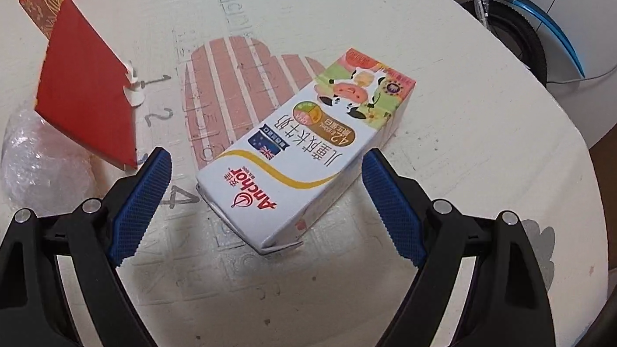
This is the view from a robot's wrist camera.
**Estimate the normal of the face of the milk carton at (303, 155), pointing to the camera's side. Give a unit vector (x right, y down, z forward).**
[0.02, -0.41, -0.91]

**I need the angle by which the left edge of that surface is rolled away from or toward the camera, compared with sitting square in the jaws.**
6 degrees away

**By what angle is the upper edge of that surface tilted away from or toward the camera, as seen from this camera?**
28 degrees away

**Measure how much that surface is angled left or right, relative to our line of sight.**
0 degrees

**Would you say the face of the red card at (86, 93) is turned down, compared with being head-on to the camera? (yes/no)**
No

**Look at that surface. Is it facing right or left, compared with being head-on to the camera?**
Right

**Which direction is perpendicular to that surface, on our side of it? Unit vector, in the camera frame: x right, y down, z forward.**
[0.93, -0.35, 0.10]

